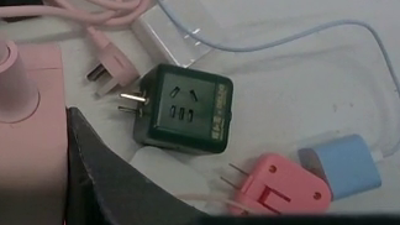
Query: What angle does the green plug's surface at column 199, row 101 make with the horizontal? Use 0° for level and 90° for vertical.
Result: 1°.
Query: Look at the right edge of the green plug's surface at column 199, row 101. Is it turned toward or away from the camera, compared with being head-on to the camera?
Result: Away from the camera.
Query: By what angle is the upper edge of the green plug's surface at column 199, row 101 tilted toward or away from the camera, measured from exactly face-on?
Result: 9° away from the camera.
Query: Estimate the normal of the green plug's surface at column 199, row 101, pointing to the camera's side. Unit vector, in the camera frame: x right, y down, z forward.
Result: [0.34, -0.12, -0.93]
